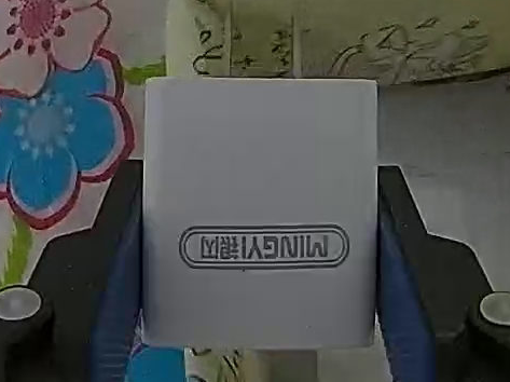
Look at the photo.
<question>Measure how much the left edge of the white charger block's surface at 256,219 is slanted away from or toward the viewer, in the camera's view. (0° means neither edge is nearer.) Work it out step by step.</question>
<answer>Normal (right, down, forward): x=-0.01, y=-0.04, z=-1.00
Result: 0°</answer>
